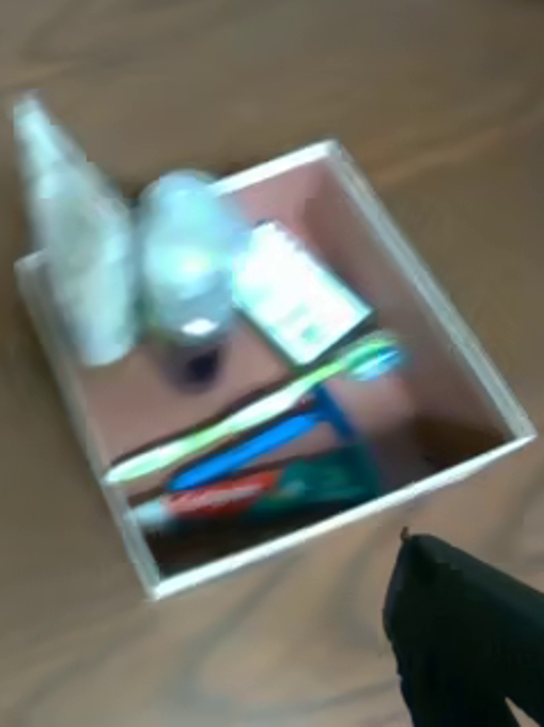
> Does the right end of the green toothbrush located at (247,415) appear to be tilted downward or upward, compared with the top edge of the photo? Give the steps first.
Ends: right (396,340); left (108,484)
Result: Up
